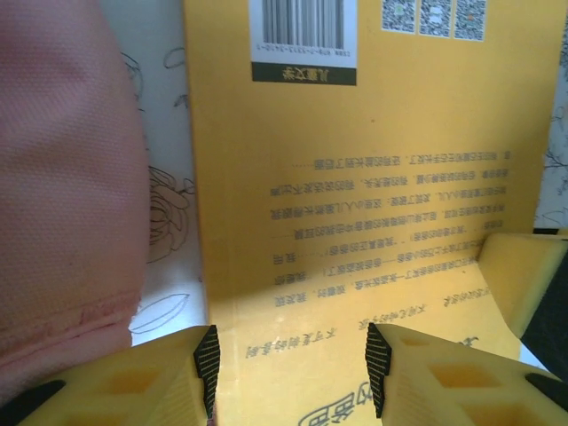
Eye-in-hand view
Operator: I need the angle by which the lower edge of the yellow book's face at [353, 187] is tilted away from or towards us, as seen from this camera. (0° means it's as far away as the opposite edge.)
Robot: 7 degrees away.
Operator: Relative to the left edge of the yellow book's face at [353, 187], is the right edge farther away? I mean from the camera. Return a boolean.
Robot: True
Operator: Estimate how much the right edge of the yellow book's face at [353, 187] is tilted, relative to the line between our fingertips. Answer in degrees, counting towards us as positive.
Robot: -22
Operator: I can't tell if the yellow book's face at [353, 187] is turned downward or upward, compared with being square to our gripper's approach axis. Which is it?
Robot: Up.
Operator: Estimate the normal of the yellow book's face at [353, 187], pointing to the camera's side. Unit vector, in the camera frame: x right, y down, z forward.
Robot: [0.36, 0.17, -0.92]
